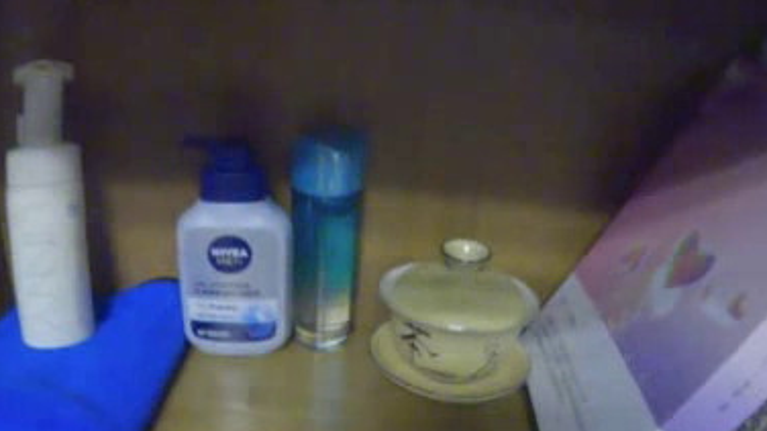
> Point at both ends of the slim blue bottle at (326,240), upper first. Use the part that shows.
(327,131) and (326,350)
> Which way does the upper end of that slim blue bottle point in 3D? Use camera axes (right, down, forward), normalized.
(0.05, -0.91, -0.40)
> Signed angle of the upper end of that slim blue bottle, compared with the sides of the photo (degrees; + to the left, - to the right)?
0
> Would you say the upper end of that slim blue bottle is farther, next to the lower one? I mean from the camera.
no
